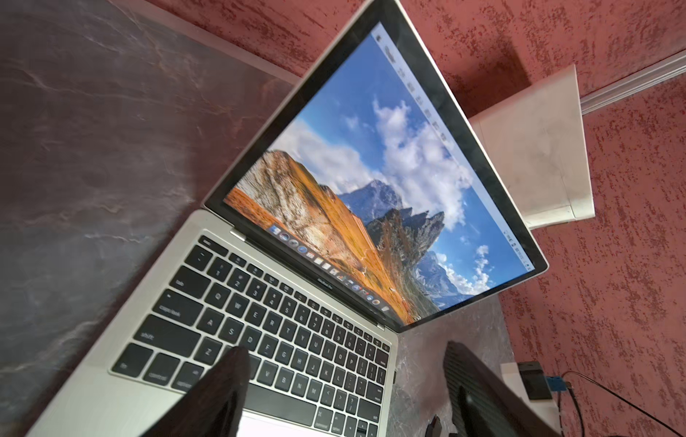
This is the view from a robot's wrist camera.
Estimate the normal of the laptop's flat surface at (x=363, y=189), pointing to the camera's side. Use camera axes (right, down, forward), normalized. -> x=-0.01, y=0.64, z=-0.77
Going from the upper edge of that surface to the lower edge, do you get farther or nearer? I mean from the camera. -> Farther
